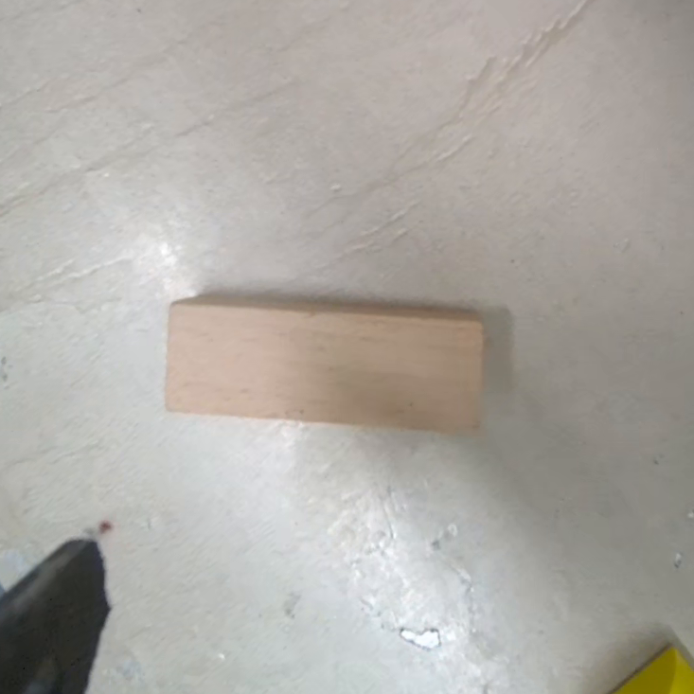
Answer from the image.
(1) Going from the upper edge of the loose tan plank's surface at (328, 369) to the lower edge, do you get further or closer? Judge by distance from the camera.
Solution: further
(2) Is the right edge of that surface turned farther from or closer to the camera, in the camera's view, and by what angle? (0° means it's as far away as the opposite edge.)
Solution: 12 degrees closer to the camera
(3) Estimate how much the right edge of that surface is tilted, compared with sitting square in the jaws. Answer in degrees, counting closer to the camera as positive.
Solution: 5
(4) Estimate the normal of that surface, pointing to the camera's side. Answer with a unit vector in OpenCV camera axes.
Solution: (-0.18, 0.17, -0.97)
